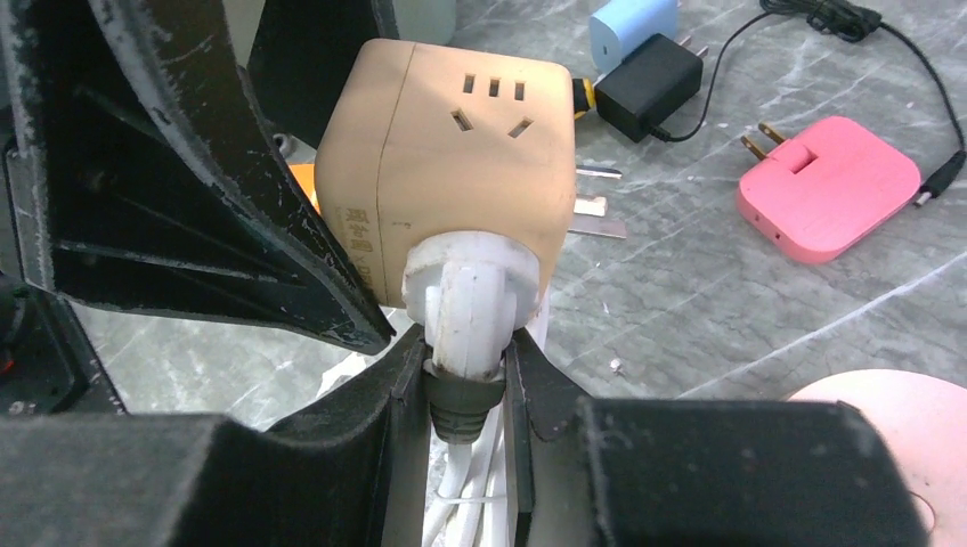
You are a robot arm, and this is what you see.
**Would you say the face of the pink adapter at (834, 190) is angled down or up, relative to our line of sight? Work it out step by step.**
Normal (right, down, forward): [-0.31, -0.35, -0.88]
Result: Up

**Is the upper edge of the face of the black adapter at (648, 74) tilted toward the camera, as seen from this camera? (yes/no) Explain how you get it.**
Normal (right, down, forward): [-0.29, -0.34, -0.90]
Result: No

